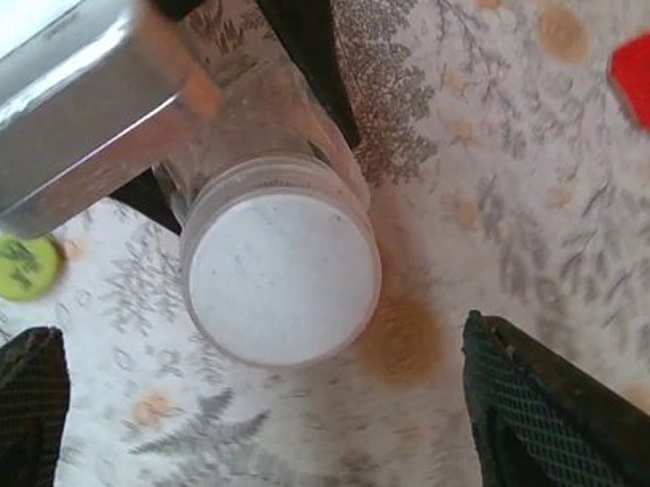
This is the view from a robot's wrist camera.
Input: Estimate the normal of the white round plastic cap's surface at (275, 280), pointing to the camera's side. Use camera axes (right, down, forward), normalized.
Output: (0.13, 0.34, -0.93)
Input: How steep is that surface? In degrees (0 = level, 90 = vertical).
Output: 30°.
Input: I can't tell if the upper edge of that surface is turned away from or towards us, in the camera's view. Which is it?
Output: Towards us.
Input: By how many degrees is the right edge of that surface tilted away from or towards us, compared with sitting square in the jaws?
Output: 2° away from us.
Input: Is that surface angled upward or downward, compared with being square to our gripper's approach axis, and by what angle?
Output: 16° upward.
